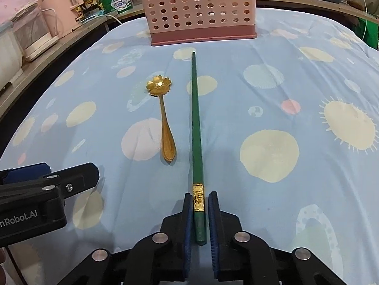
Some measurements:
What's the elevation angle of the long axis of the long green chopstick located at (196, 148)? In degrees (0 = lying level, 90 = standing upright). 1 deg
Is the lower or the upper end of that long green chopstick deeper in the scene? the upper end
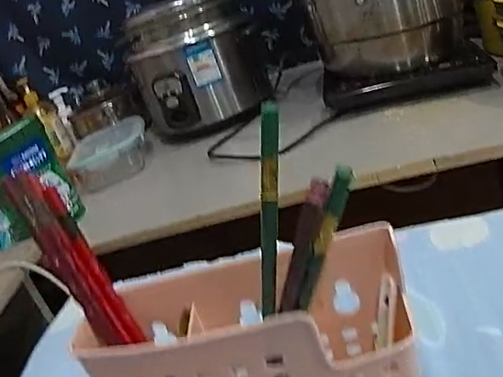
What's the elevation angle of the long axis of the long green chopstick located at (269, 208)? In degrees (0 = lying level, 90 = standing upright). 72 deg
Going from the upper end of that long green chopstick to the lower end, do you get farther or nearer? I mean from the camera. farther
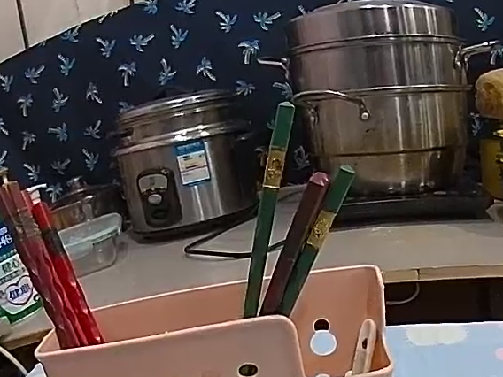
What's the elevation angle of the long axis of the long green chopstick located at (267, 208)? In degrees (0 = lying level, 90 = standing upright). 72 deg
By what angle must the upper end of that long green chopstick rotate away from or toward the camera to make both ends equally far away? turn it 13 deg away from the camera
